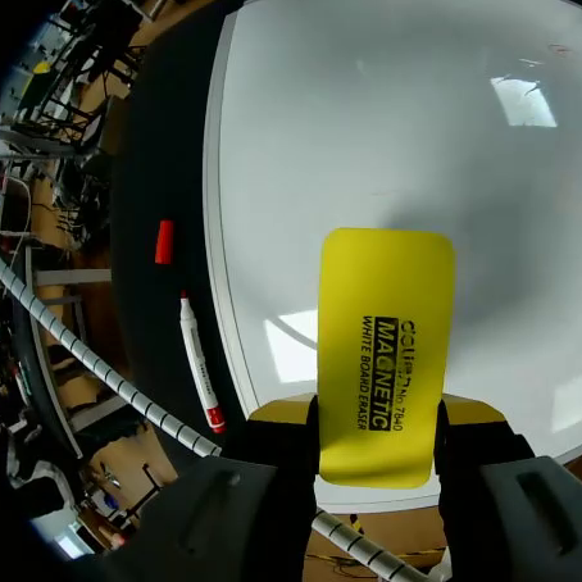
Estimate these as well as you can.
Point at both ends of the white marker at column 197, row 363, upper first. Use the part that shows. column 183, row 291 and column 220, row 432
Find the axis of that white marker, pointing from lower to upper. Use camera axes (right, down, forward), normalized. x=-0.15, y=-0.99, z=-0.03
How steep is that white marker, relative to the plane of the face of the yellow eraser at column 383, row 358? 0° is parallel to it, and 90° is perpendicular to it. 6°
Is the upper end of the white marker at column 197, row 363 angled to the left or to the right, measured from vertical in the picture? left
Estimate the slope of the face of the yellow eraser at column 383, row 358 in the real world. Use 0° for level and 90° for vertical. 7°
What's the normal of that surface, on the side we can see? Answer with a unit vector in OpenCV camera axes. x=-0.33, y=-0.03, z=-0.94
